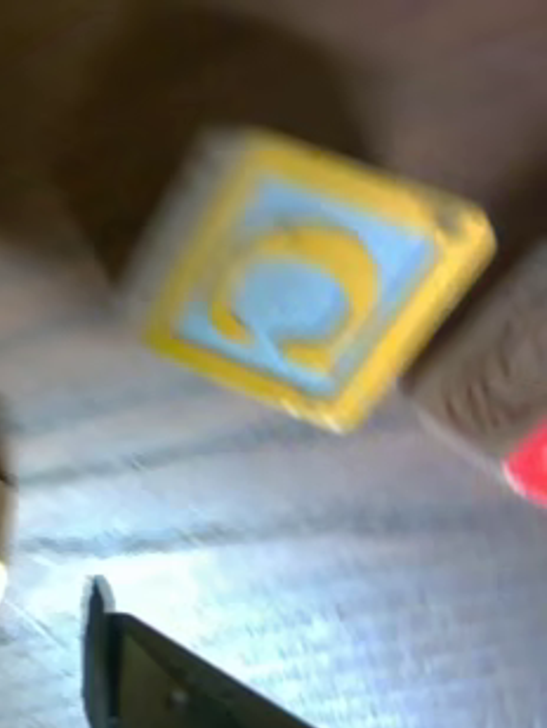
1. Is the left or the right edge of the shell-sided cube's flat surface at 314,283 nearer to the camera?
the left edge
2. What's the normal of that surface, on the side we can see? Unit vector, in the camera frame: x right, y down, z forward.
x=0.19, y=0.23, z=-0.96
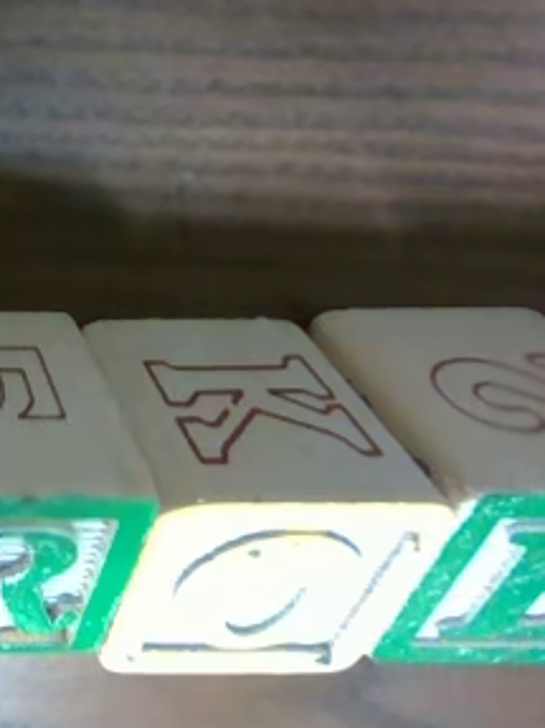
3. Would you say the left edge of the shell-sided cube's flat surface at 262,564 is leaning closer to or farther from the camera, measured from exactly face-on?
closer to the camera
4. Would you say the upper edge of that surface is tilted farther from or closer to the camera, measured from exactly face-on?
closer to the camera
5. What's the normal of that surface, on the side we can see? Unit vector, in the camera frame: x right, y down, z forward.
x=0.42, y=0.65, z=-0.64
